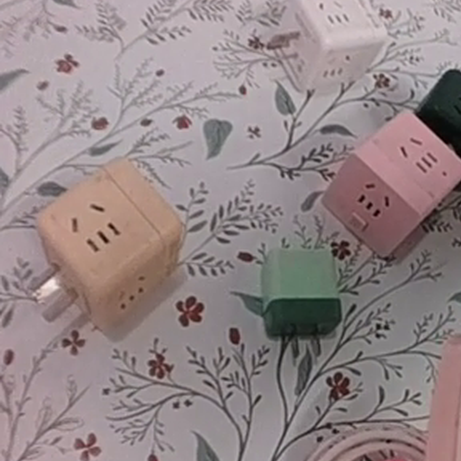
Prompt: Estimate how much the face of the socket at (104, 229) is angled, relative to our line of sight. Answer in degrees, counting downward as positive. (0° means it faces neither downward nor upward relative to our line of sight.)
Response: -27

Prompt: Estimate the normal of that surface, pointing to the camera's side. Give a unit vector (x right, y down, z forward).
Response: x=0.16, y=-0.45, z=-0.88

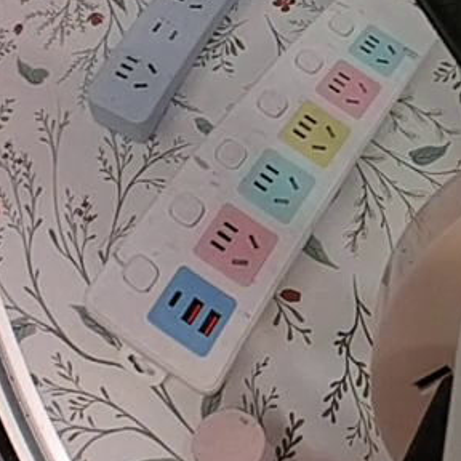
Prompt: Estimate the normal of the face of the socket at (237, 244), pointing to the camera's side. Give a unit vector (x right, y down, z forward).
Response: x=0.08, y=-0.35, z=-0.93

